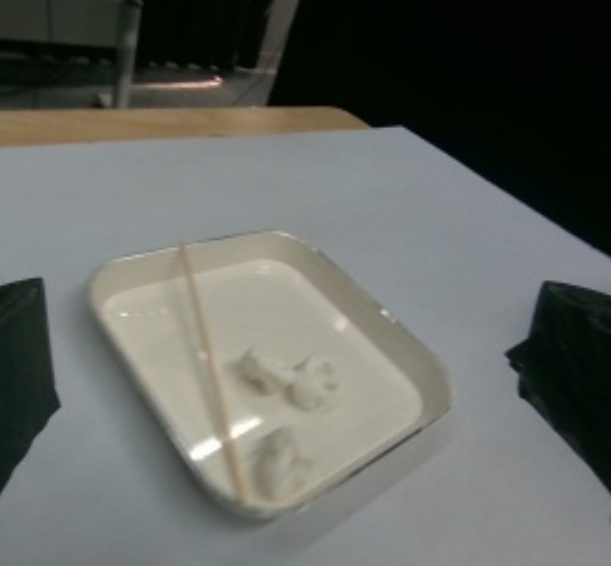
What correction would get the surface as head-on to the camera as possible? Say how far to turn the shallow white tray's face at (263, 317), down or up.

Turn it 47 deg down

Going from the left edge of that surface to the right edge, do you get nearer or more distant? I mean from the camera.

More distant

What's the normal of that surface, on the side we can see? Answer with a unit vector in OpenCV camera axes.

x=0.34, y=-0.75, z=-0.57

